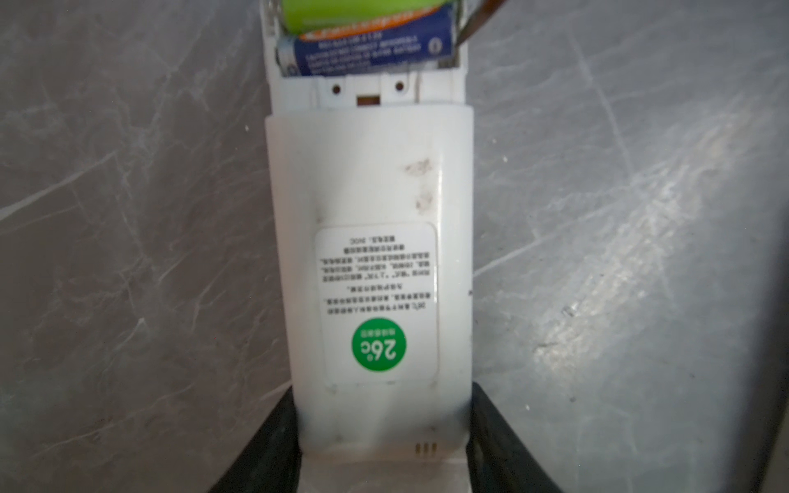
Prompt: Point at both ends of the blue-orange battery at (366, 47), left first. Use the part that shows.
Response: (279, 64) and (455, 29)

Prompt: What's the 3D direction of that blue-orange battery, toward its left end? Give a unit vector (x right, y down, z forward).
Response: (-0.99, 0.11, 0.07)

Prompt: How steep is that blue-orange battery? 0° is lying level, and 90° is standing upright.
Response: 8 deg.

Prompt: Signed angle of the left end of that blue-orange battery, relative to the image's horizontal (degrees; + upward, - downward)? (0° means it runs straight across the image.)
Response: -11

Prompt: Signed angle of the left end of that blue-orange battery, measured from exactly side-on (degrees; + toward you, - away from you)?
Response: -5

